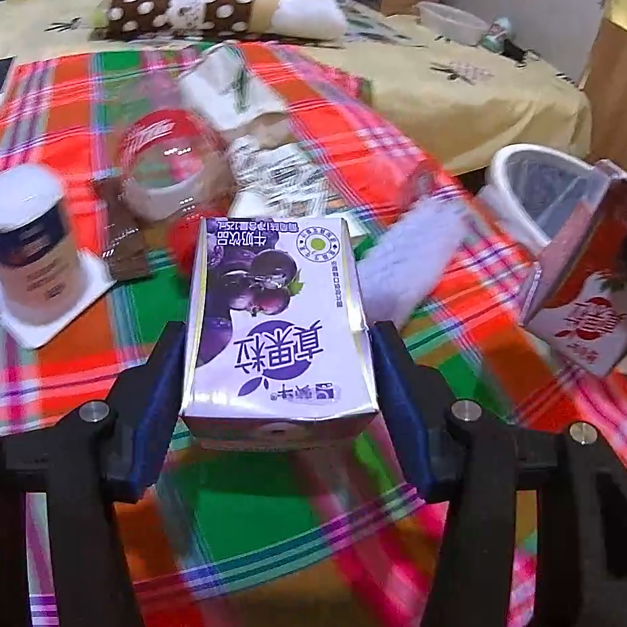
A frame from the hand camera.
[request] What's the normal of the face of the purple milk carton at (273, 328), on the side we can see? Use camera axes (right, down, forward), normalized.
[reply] [0.12, -0.59, -0.80]
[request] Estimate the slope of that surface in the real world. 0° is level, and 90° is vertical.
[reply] 5°
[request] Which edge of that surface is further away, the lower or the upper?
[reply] upper
